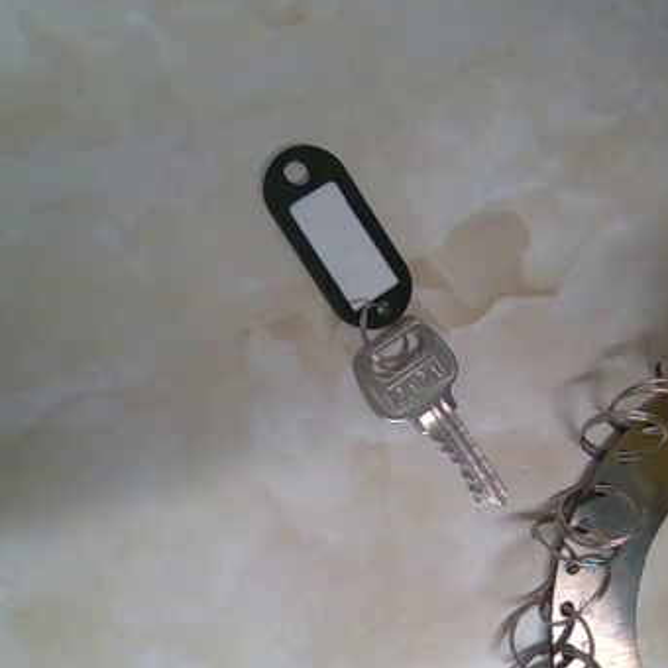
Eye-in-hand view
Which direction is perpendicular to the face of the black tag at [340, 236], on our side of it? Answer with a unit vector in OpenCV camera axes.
x=0.22, y=-0.15, z=-0.96
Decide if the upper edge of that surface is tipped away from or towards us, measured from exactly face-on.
Away from us.
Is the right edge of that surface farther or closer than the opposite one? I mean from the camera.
Farther.
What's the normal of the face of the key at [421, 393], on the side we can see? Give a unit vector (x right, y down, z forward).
x=0.24, y=-0.11, z=-0.96
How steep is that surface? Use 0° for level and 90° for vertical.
2°.
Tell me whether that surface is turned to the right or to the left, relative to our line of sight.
To the right.
